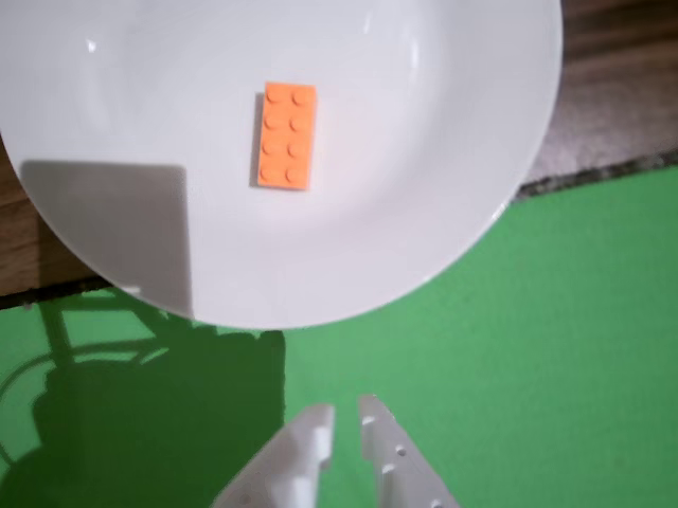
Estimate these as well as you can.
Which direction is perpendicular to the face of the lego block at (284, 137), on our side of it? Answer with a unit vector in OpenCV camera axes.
[0.11, 0.04, -0.99]
